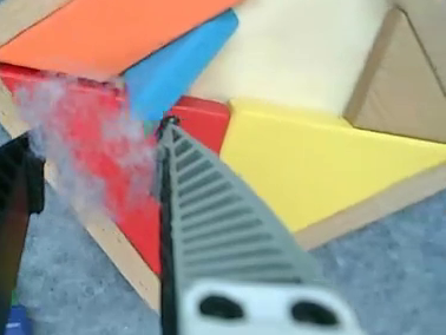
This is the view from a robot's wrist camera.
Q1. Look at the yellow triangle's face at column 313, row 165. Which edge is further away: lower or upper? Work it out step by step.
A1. Normal (right, down, forward): [0.19, 0.53, -0.82]
Result: lower

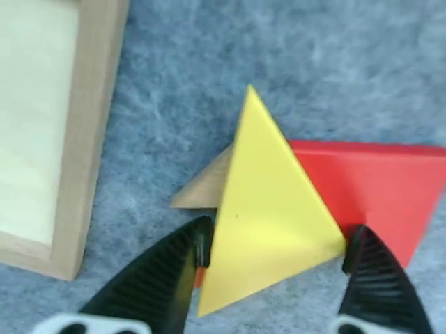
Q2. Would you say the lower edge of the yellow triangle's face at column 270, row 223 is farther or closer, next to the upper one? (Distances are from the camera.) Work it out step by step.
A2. Normal (right, down, forward): [0.04, 0.48, -0.87]
Result: farther

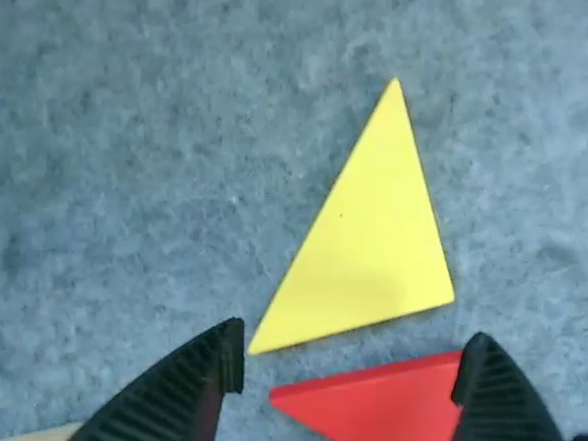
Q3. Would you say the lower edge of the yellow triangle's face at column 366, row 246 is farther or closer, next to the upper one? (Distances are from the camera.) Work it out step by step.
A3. Normal (right, down, forward): [-0.09, 0.10, -0.99]
Result: farther

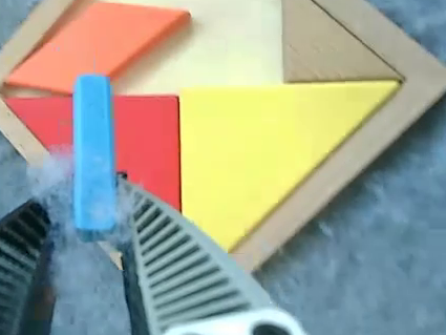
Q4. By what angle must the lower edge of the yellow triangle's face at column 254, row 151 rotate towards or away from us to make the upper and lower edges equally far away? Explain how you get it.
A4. Normal (right, down, forward): [-0.05, 0.07, -1.00]
Result: turn it 2 degrees towards us

